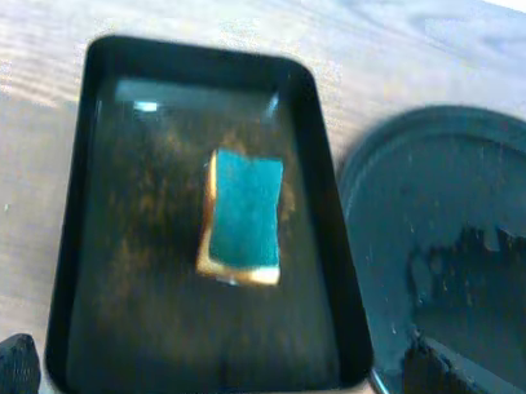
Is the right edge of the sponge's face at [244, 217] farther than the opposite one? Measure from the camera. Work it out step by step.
Normal (right, down, forward): x=0.30, y=-0.49, z=-0.82
Result: Yes
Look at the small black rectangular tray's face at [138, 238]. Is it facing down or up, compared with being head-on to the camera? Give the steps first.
Normal (right, down, forward): x=0.29, y=-0.50, z=-0.81
Result: Up
